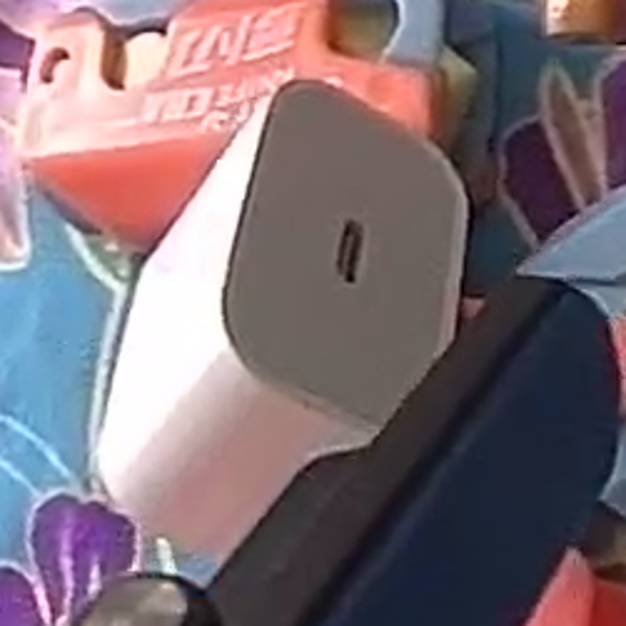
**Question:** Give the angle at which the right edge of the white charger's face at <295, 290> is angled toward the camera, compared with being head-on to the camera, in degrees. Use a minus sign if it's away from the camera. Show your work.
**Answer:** Normal (right, down, forward): (0.46, -0.43, -0.78)
Result: -31

